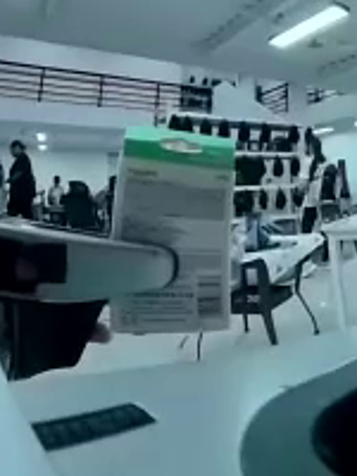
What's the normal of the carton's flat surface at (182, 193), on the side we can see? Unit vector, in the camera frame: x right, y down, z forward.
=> (0.03, 0.10, -0.99)
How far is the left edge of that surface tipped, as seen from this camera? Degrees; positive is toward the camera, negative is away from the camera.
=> 2
